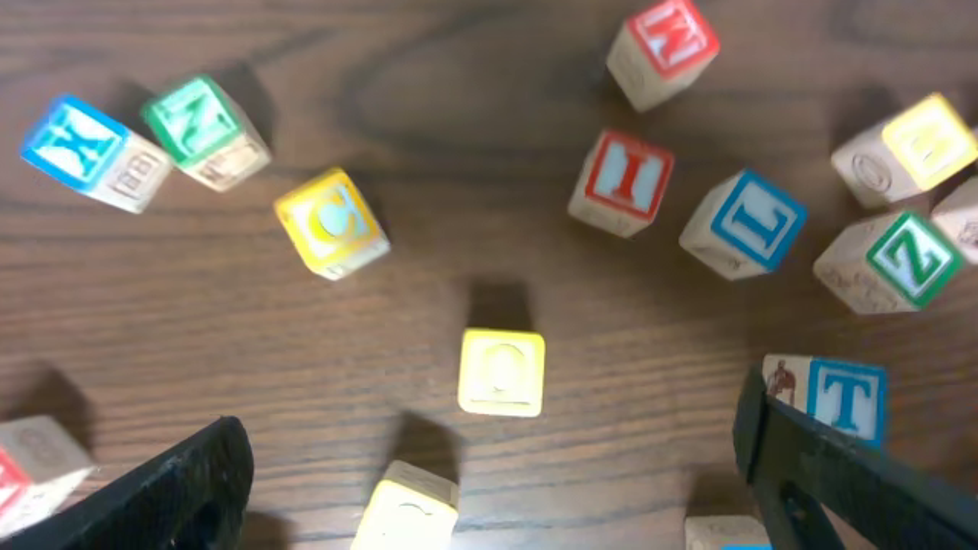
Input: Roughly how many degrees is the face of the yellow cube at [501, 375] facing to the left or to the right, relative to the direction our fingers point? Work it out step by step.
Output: Normal (right, down, forward): (0.01, -0.06, -1.00)
Fingers: (0.00, -0.42, 0.91)
Result: 1° right.
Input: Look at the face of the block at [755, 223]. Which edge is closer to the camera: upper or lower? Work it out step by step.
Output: Normal (right, down, forward): (0.04, -0.12, -0.99)
Result: Lower.
